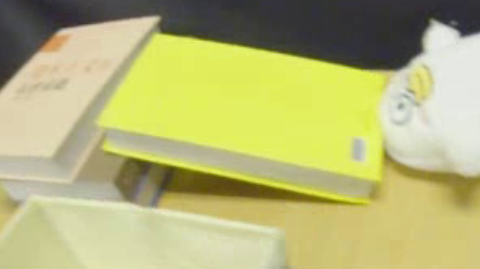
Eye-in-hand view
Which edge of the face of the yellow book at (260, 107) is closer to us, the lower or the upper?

The lower edge

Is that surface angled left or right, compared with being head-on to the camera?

Right

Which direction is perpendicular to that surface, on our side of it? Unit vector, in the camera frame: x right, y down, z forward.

x=0.13, y=-0.68, z=-0.72

